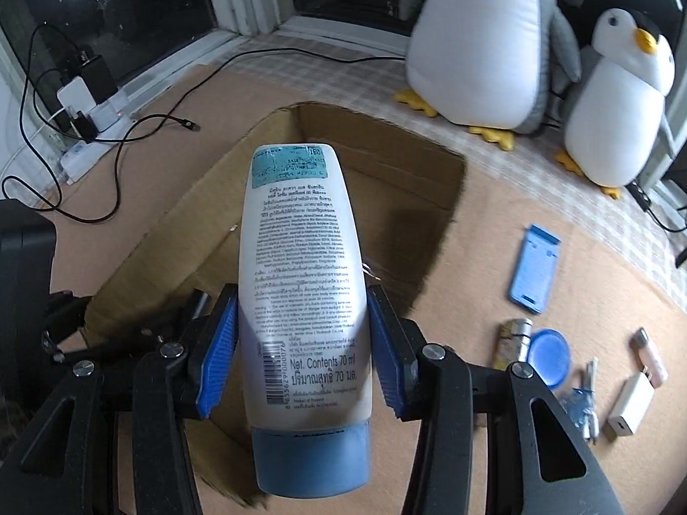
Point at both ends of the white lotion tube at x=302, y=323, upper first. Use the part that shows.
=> x=287, y=144 and x=318, y=497
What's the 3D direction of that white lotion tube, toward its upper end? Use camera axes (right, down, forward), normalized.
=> (-0.13, -0.95, 0.27)
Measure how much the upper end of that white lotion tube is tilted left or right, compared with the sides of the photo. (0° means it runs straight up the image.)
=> Left by 5 degrees.
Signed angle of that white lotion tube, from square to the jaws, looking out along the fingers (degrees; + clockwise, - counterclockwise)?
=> -6
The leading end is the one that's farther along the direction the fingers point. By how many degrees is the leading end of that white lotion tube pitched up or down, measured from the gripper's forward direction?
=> Up by 50 degrees.
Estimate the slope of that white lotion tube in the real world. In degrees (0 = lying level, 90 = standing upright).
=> 11 degrees.
